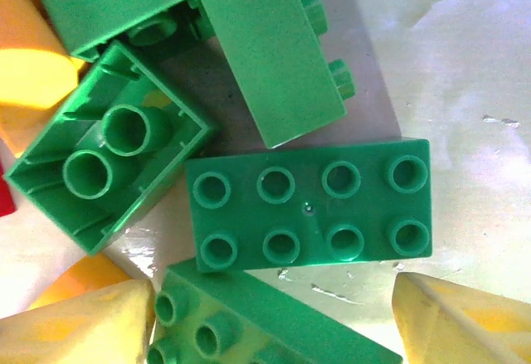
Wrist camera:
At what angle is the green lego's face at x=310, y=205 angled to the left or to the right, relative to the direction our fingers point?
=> 1° to the left
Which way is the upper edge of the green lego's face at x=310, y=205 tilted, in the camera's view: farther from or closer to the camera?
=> closer to the camera
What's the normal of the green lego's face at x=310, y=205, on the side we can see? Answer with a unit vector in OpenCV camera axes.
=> [-0.03, 0.21, -0.98]
